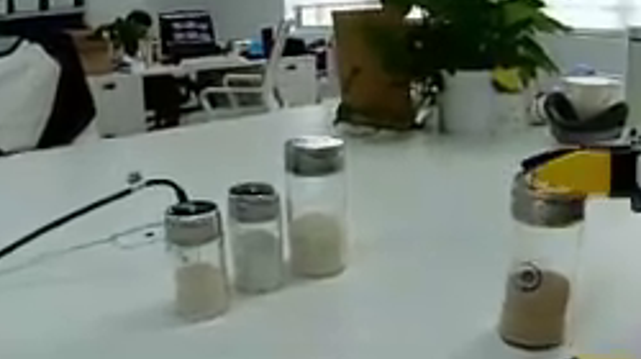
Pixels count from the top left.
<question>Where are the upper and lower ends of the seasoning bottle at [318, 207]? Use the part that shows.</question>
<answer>[315, 137] and [320, 276]</answer>
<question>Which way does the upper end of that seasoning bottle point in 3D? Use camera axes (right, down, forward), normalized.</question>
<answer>[-0.04, -0.97, -0.26]</answer>
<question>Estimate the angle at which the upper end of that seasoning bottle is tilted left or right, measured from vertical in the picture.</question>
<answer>2 deg left</answer>
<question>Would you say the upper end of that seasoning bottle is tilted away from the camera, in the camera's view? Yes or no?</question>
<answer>No</answer>
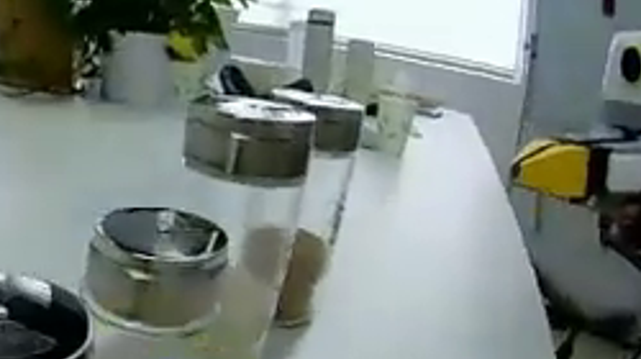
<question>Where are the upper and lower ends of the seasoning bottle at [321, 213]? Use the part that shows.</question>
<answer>[343, 97] and [289, 326]</answer>
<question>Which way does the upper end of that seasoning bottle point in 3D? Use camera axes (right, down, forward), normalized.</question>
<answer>[0.20, -0.95, -0.22]</answer>
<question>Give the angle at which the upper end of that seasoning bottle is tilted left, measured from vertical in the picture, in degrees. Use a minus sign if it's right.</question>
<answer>-13</answer>
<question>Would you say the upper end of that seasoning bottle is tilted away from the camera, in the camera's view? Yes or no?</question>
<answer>No</answer>
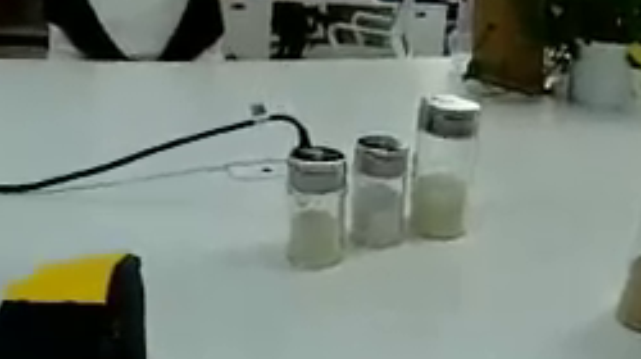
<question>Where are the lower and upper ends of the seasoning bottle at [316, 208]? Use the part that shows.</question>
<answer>[315, 268] and [318, 148]</answer>
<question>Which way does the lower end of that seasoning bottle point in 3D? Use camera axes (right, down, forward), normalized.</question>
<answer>[-0.04, 0.93, 0.37]</answer>
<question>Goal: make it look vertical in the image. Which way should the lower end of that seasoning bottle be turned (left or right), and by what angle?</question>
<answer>Turn it 1 deg right</answer>
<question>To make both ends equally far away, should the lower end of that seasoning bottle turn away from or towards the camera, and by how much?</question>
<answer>Turn it 25 deg towards the camera</answer>
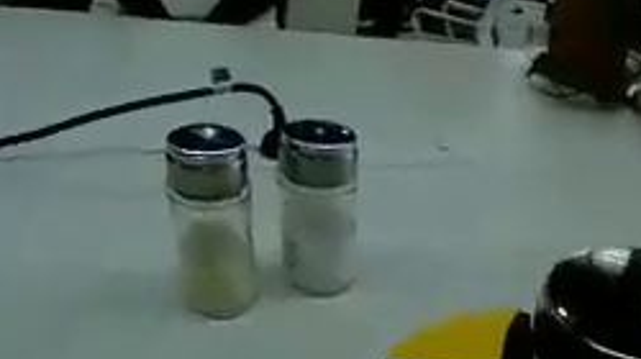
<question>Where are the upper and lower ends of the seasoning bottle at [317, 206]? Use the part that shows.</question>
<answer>[320, 119] and [320, 293]</answer>
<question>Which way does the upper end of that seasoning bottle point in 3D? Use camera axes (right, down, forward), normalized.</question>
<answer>[0.05, -0.93, -0.37]</answer>
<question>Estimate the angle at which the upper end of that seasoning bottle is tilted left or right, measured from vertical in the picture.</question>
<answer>0 deg</answer>
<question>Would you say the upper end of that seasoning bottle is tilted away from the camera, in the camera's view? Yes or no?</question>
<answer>No</answer>
